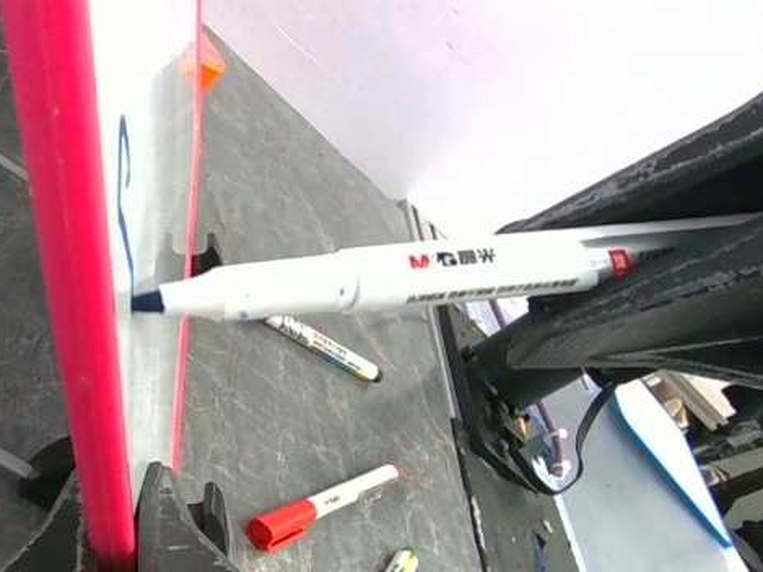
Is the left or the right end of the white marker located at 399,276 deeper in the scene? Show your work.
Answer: Ends: right 754,236; left 132,306
Axis, left to right (right, down, forward): (0.88, -0.08, 0.46)
Result: right
